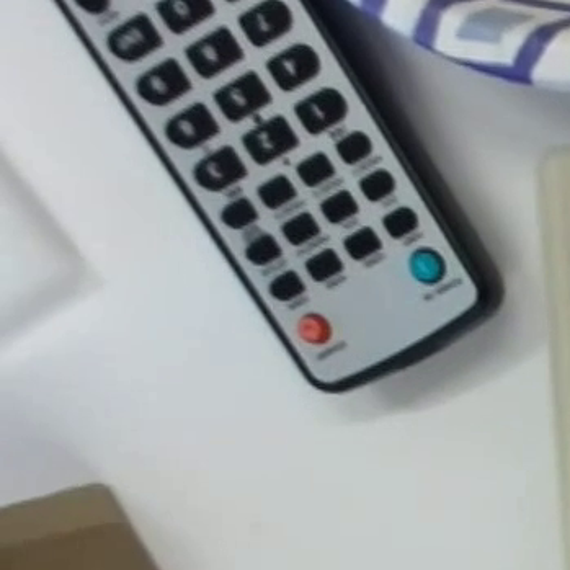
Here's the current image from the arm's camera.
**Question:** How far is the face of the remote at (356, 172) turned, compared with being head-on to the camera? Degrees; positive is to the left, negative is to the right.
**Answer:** 29

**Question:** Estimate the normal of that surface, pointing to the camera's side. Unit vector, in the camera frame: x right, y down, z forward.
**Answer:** x=-0.53, y=0.07, z=-0.85

